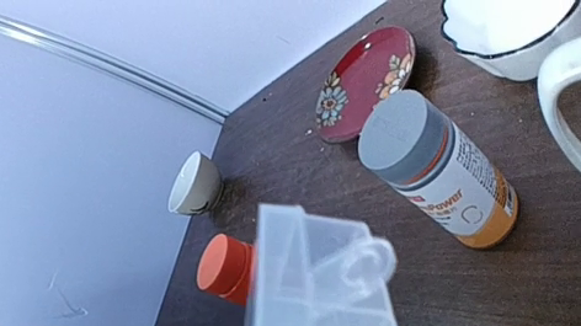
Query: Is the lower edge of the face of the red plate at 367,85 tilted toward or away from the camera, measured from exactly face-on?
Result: toward
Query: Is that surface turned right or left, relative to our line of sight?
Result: left
